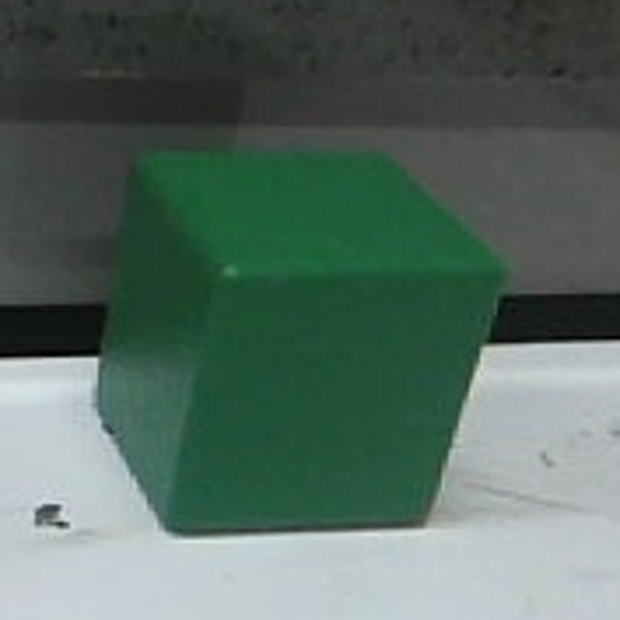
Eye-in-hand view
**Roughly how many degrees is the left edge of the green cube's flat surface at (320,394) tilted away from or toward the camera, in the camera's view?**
24 degrees toward the camera

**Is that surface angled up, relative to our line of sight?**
nope

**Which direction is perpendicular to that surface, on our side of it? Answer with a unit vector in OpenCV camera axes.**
(0.35, 0.42, -0.84)

